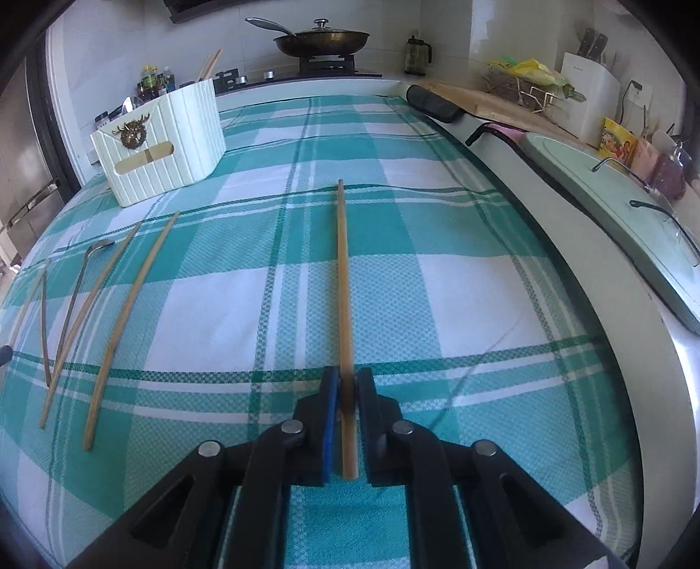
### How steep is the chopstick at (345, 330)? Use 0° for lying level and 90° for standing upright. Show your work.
Ends: upper (340, 180); lower (350, 480)
Axis, lower to upper (right, down, forward): x=-0.04, y=-0.75, z=0.66
Up: x=-0.01, y=-0.65, z=-0.76
Result: 1 degree

